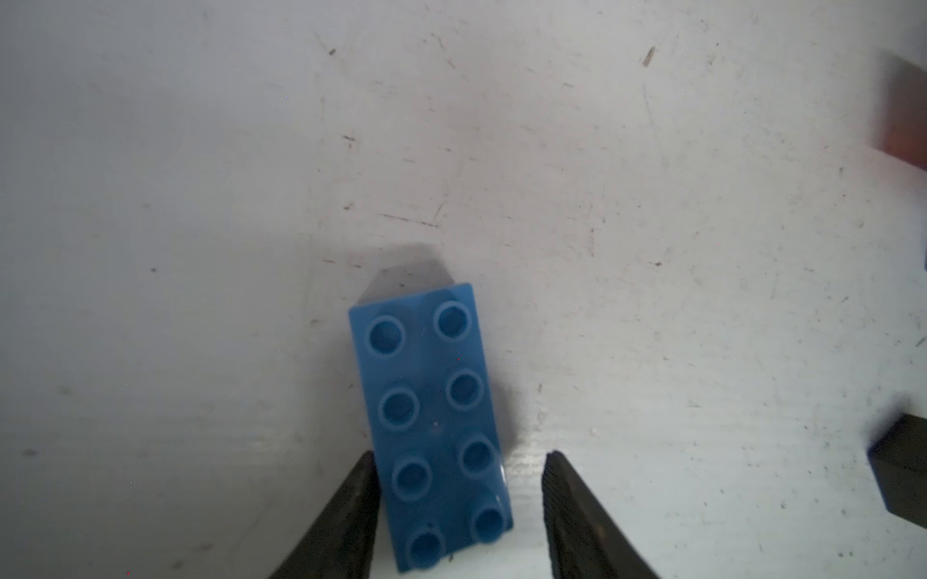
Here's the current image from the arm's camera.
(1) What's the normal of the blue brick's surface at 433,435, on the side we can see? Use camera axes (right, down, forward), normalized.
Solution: x=0.24, y=0.01, z=-0.97
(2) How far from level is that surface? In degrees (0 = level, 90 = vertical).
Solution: 1 degree
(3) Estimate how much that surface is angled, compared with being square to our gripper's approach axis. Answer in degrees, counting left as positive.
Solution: -15
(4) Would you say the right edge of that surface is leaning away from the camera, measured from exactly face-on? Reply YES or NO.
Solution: YES
